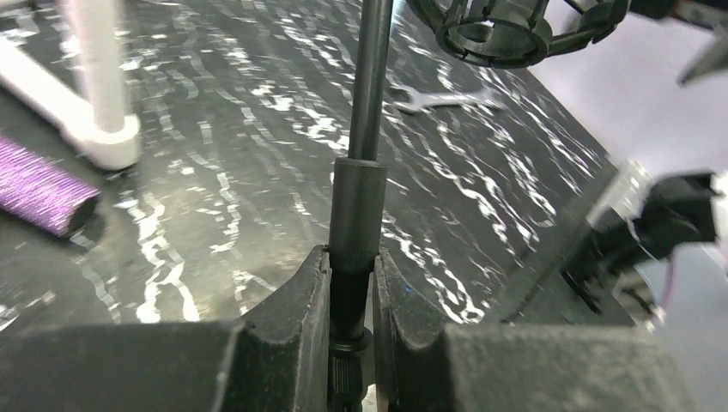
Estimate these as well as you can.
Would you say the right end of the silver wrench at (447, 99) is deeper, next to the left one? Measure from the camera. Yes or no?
Yes

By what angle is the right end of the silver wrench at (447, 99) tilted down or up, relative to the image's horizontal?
Up by 3 deg

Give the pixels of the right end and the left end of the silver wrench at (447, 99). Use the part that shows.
(505, 95) and (393, 102)

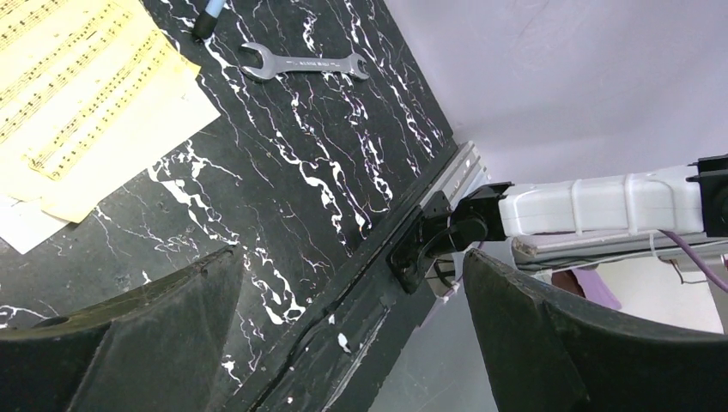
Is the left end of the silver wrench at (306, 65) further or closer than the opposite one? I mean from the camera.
Closer

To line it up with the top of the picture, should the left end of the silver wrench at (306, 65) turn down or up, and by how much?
Turn it down by 1 deg

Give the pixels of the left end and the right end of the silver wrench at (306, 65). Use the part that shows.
(241, 64) and (369, 66)

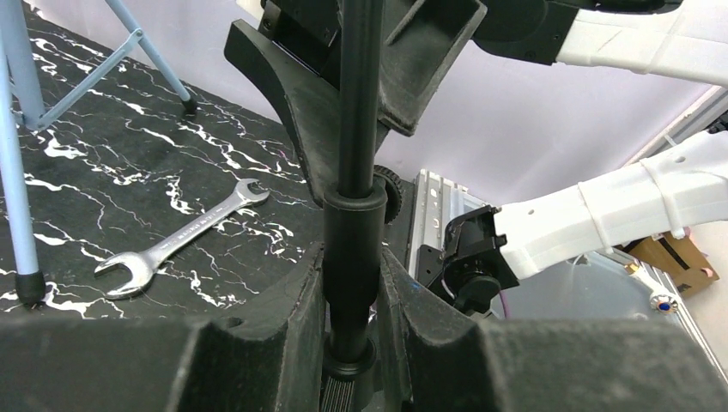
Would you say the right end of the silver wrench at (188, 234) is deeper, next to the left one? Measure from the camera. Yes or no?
Yes

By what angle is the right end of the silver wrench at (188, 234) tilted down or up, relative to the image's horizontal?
Up by 35 deg

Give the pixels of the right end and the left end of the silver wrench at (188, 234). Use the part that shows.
(261, 183) and (102, 294)

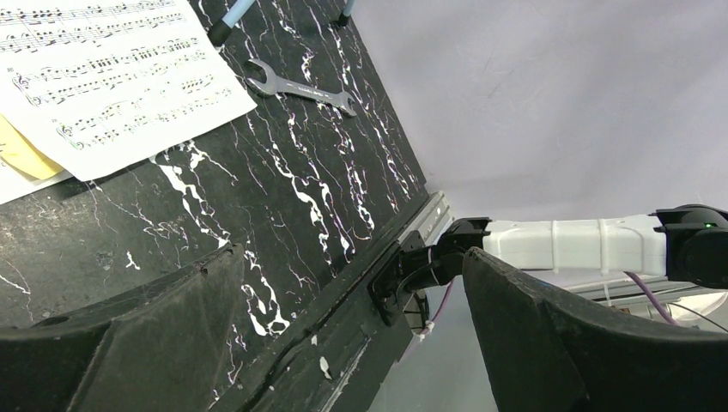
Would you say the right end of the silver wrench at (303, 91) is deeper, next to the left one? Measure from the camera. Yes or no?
Yes

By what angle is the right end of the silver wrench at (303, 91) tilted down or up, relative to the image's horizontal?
Down by 14 deg

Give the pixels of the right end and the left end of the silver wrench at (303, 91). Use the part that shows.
(358, 105) and (244, 76)

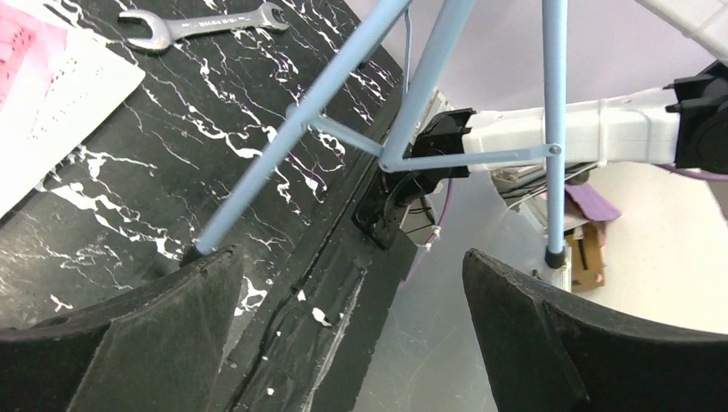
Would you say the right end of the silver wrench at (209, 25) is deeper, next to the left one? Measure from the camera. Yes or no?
Yes

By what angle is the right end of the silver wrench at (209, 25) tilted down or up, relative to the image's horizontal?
Up by 7 deg

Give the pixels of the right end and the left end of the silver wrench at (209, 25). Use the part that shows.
(286, 16) and (124, 35)

